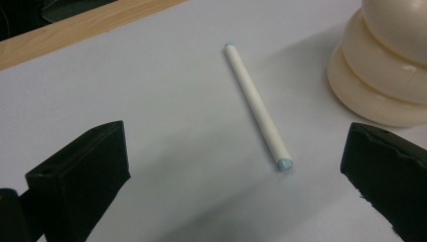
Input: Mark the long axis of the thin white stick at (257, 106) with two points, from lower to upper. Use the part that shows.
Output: (287, 170) and (226, 44)
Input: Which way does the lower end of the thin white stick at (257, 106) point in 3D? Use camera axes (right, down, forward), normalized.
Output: x=0.28, y=0.82, z=-0.50
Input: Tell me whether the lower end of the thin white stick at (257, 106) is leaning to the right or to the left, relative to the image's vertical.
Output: Right.
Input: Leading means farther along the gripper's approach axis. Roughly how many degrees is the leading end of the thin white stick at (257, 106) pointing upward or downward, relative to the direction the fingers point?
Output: 40 degrees up.
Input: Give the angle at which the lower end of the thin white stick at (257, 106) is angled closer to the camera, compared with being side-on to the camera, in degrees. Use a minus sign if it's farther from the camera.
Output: 32
